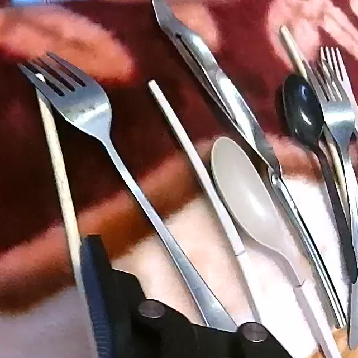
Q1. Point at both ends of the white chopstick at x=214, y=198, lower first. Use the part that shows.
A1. x=266, y=320 and x=149, y=81

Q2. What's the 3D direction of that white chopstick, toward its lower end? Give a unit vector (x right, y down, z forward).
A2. (0.47, 0.88, -0.01)

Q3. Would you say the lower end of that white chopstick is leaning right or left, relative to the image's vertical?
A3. right

